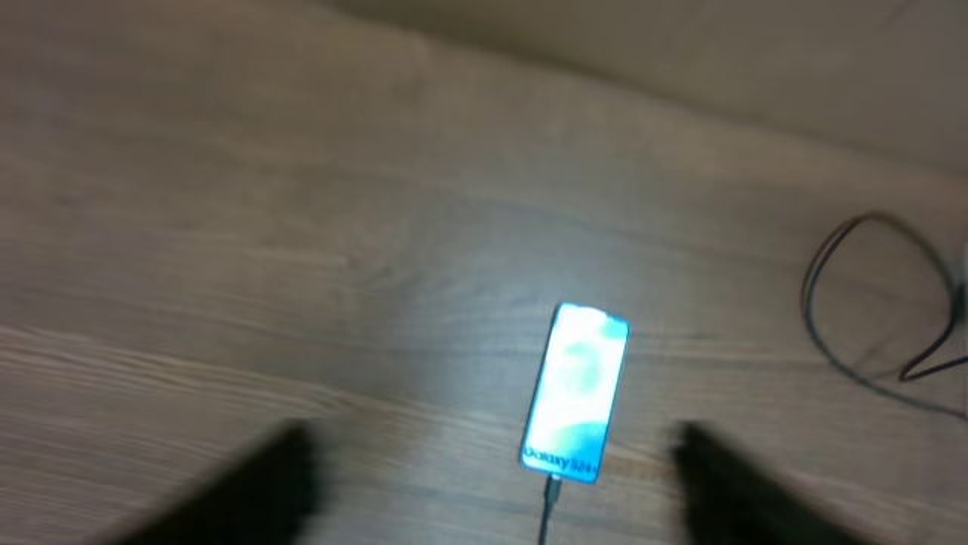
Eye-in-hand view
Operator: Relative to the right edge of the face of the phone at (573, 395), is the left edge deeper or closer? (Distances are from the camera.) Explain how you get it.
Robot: Normal (right, down, forward): (0.11, -0.17, -0.98)
Result: closer
